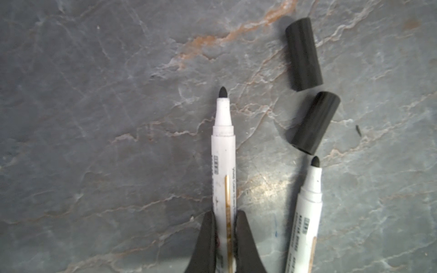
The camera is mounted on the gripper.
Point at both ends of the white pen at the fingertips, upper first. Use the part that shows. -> (222, 87) and (225, 272)
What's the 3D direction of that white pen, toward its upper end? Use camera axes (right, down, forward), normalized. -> [-0.02, -1.00, -0.04]
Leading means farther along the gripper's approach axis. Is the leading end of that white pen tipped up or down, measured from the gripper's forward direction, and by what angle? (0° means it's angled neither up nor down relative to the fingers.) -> up by 65°
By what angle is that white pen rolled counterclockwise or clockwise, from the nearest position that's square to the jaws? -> counterclockwise by 1°
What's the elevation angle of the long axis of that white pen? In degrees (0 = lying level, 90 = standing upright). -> 5°
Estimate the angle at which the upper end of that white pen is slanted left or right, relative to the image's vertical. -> left by 1°
